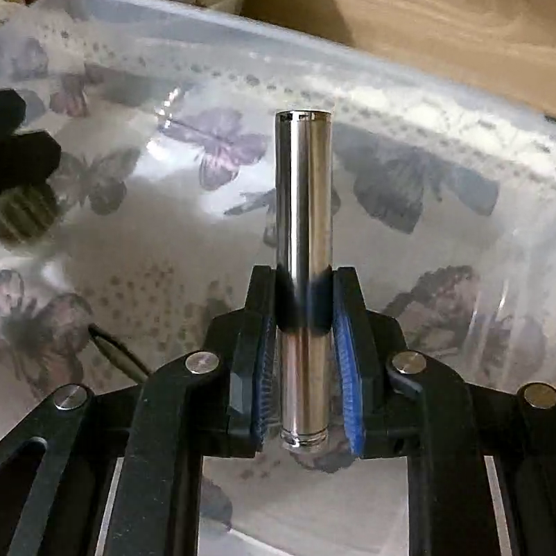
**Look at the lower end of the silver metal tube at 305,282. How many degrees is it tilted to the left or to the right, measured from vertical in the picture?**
0°

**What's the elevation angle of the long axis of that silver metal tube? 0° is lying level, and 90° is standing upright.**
36°

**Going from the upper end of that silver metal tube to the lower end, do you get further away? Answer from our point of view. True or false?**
True

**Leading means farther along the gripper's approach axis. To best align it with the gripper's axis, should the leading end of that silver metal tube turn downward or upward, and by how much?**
Turn it 73° down

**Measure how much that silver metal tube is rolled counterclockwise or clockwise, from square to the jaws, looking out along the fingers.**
1° CCW

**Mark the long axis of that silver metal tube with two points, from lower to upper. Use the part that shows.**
306,451 and 304,110

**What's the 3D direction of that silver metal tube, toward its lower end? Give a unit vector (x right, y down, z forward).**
(0.01, 0.98, 0.19)

